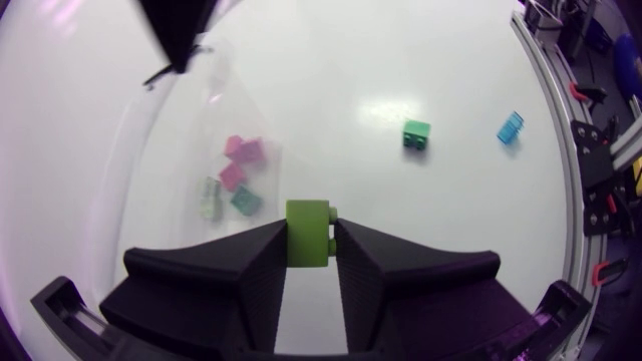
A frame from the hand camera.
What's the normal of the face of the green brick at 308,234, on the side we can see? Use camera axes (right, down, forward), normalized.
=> [0.08, -0.10, -0.99]
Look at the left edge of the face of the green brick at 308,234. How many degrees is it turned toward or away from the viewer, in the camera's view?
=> 2 degrees toward
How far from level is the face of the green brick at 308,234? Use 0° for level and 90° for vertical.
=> 25 degrees
